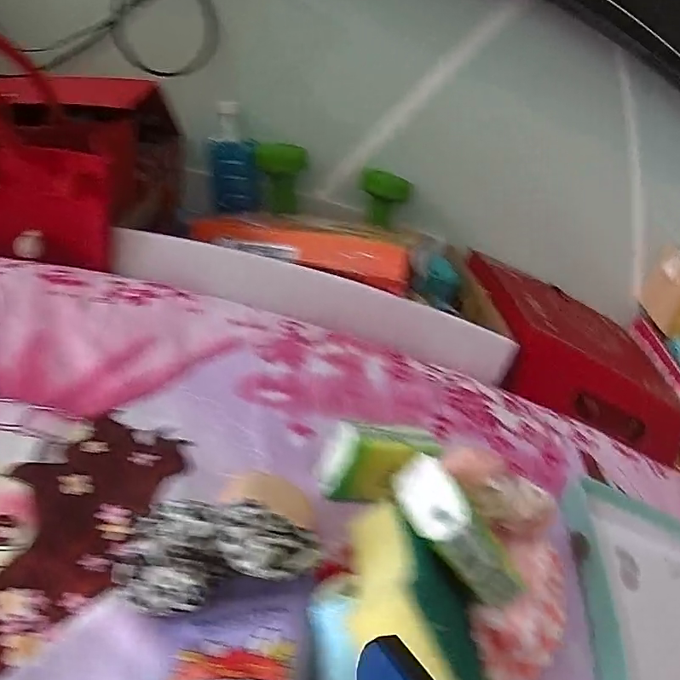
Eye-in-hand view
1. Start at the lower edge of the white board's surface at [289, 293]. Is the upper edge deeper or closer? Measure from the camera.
Closer
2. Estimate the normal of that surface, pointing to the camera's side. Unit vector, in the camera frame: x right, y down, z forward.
[0.08, 0.28, -0.96]
